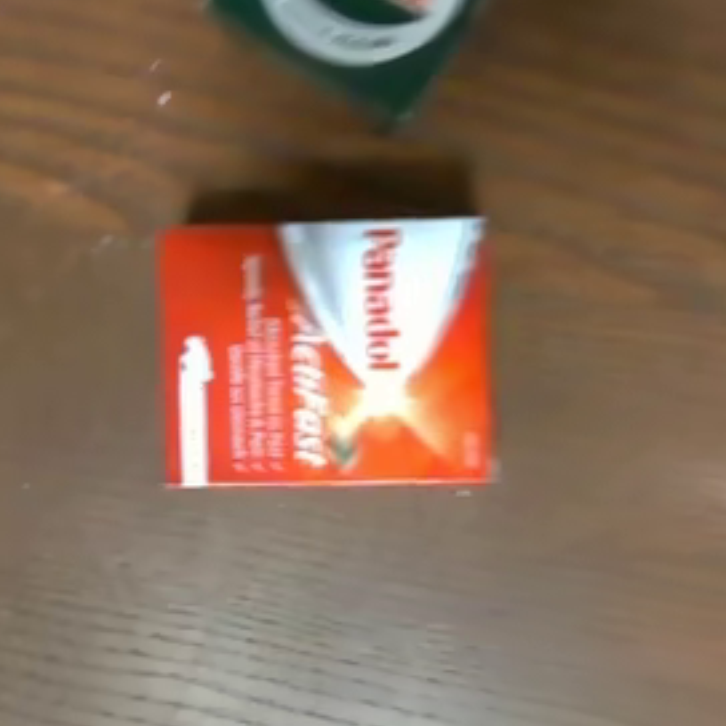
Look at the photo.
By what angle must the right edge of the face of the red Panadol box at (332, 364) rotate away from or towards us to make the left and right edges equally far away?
Turn it 2 degrees away from us

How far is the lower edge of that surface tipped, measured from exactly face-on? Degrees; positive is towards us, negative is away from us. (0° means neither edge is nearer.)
-3

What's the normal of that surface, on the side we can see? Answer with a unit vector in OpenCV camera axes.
x=-0.01, y=0.04, z=-1.00

